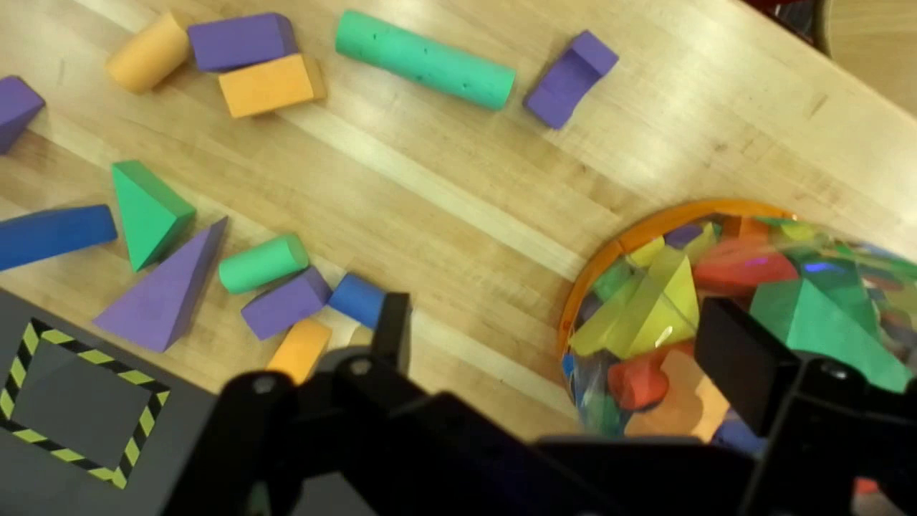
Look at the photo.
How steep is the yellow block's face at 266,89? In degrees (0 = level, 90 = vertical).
5 deg
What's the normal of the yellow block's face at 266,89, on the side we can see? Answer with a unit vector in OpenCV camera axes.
(-0.03, 0.33, -0.94)
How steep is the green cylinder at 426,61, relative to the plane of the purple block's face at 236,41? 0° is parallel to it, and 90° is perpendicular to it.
4 deg
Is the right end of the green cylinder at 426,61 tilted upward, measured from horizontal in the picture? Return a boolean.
false
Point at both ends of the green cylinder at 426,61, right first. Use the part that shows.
509,93 and 338,27
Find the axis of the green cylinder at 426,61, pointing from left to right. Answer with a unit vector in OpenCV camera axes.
(0.93, 0.36, 0.02)
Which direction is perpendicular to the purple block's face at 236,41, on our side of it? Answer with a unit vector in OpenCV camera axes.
(0.00, 0.25, -0.97)
